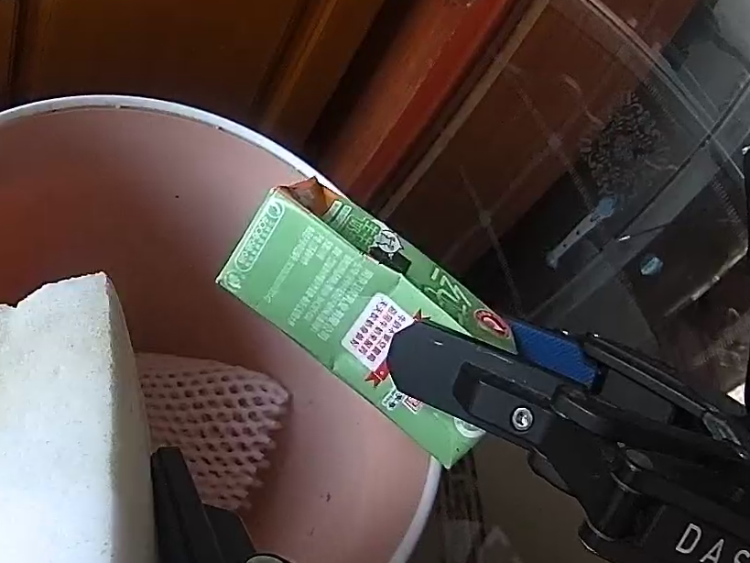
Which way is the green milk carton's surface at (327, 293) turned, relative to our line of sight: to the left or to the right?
to the left

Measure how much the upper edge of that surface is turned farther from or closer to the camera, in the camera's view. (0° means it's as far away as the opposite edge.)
17° closer to the camera

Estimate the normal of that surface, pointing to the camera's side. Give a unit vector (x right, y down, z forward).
[-0.07, 0.27, -0.96]

